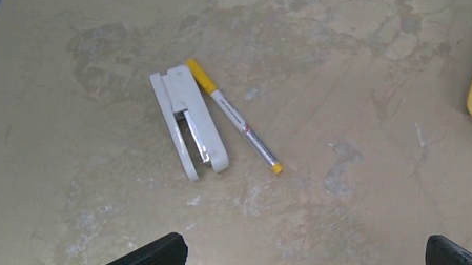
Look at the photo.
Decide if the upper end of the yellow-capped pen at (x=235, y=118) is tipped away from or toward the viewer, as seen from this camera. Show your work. Ends: upper (x=187, y=60); lower (x=280, y=172)
Axis, lower to upper (right, down, forward): x=-0.62, y=-0.76, z=0.22
Result: away from the viewer
